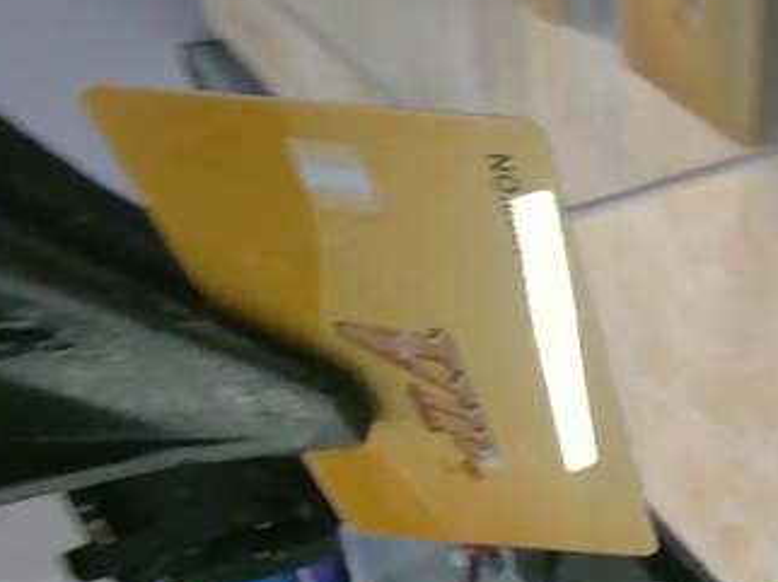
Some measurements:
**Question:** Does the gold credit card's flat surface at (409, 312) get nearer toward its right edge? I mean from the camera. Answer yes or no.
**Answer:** Yes.

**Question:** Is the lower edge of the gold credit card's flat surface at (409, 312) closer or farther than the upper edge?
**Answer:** Farther.

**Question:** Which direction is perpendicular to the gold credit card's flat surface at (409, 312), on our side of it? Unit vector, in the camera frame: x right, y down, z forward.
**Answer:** x=-0.39, y=0.62, z=-0.68

